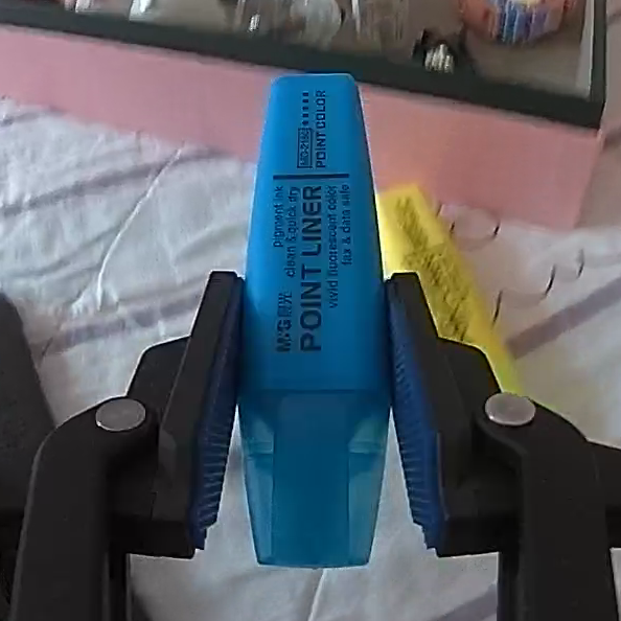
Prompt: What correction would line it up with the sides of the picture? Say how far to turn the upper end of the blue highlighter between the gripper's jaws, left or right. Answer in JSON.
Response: {"turn": "left", "degrees": 1}

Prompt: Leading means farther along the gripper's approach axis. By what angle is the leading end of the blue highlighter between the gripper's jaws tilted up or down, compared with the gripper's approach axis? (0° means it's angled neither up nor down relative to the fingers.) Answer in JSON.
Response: {"direction": "up", "degrees": 34}

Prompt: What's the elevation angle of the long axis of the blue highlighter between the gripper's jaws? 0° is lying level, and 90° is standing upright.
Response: 6 deg

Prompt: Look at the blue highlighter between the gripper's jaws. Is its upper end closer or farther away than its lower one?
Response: Farther away

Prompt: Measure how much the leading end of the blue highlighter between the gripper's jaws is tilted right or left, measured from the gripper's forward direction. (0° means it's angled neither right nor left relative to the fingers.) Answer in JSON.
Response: {"direction": "right", "degrees": 2}

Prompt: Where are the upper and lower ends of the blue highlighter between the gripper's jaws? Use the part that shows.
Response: (316, 74) and (305, 567)

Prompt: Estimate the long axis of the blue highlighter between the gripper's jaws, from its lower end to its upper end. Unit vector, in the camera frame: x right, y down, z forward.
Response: (0.02, -0.90, 0.43)

